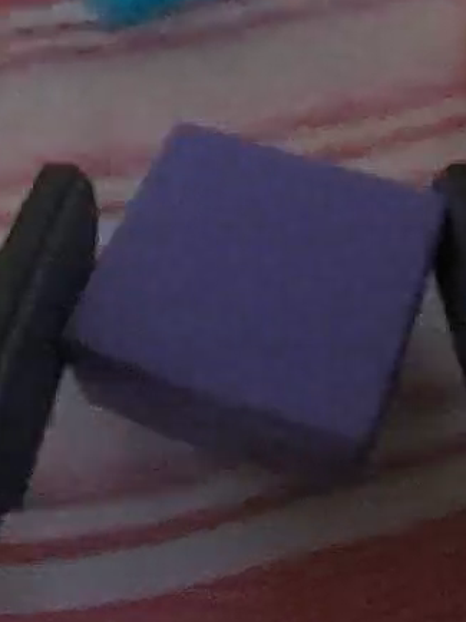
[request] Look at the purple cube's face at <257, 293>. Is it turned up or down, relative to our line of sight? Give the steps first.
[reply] Normal (right, down, forward): [-0.04, -0.45, -0.89]
Result: Up
